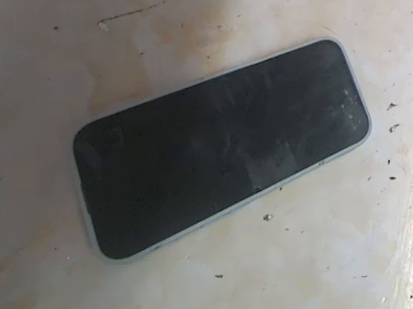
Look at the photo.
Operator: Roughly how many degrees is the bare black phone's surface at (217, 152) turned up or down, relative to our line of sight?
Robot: 7° up
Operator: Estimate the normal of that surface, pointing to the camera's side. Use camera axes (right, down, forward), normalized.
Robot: (-0.03, -0.12, -0.99)
